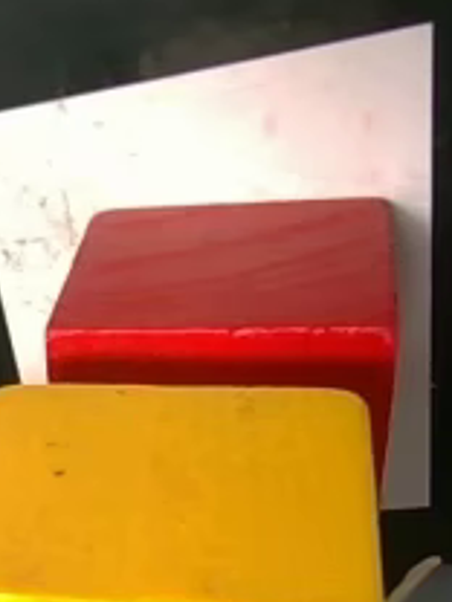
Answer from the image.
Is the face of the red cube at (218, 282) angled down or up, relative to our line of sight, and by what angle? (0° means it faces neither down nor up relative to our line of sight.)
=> 68 degrees up
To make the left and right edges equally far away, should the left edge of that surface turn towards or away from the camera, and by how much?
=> turn it 3 degrees towards the camera
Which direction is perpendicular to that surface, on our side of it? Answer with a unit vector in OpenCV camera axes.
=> x=-0.02, y=-0.92, z=-0.39
